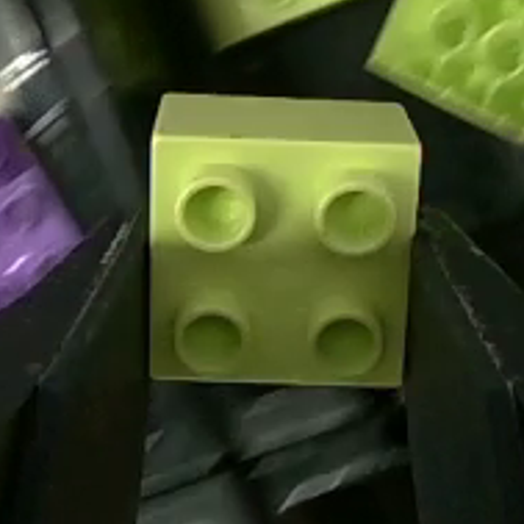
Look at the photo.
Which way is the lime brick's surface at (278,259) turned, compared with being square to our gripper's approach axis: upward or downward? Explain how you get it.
Normal (right, down, forward): x=-0.02, y=0.32, z=-0.95
Fingers: x=0.01, y=-0.85, z=0.53
Result: Up
